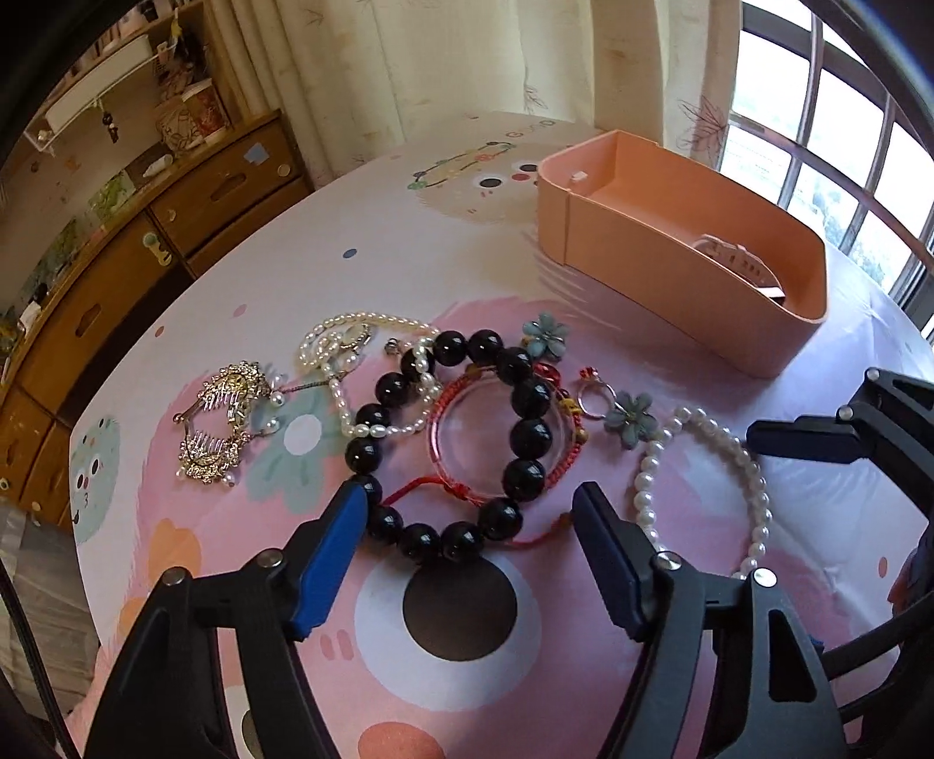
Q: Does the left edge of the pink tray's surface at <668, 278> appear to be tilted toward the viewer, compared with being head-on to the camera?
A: Nope.
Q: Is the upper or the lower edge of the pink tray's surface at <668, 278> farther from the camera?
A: Lower.
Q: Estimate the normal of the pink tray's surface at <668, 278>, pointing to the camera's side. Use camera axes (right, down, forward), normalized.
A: (-0.69, 0.66, -0.30)
